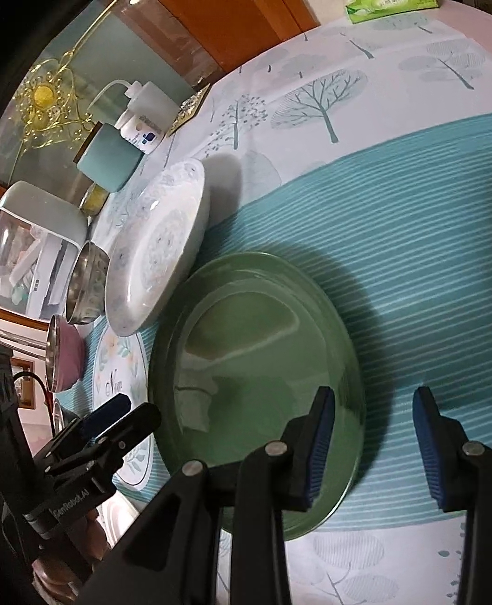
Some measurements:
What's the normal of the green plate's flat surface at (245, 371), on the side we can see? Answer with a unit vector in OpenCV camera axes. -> [-0.63, -0.21, -0.75]
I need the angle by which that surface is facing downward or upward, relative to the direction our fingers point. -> 24 degrees up
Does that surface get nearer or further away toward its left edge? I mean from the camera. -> Further away
